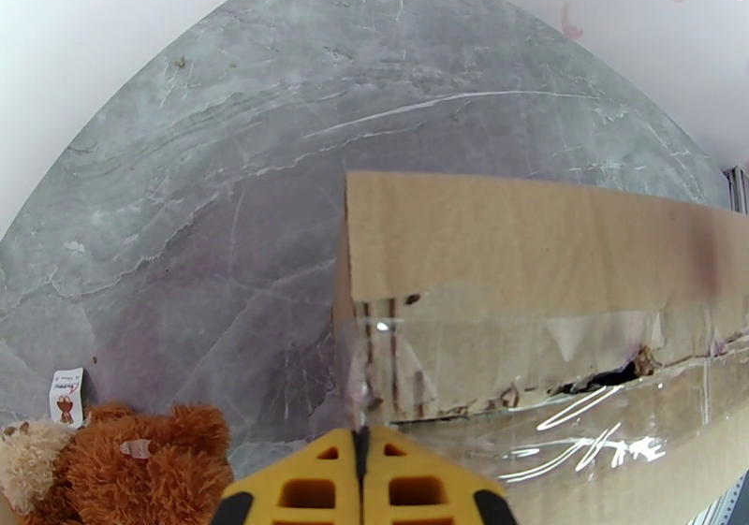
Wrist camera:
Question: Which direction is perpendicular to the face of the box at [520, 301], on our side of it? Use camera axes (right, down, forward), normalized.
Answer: (0.13, -0.29, -0.95)

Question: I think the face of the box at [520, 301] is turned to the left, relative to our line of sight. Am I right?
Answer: No

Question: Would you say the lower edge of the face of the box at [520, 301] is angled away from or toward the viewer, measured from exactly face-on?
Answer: Toward the viewer

